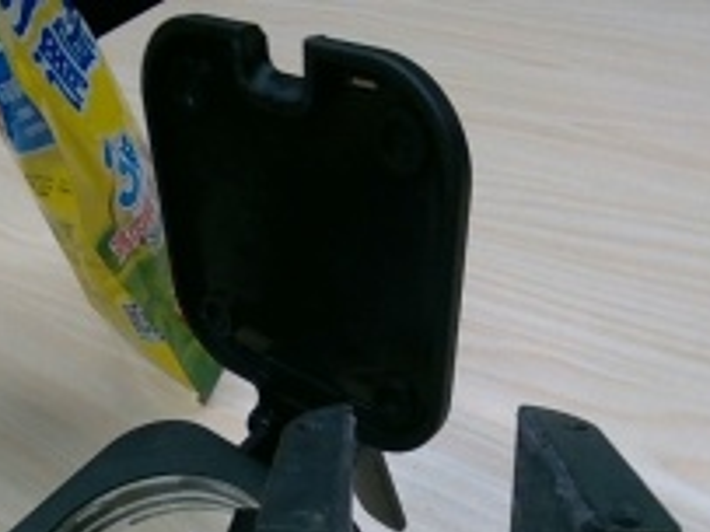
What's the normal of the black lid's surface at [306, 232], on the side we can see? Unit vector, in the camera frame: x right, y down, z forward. x=-0.67, y=0.35, z=-0.65
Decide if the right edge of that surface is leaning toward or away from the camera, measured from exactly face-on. Toward.
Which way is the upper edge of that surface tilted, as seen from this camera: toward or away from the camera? Toward.
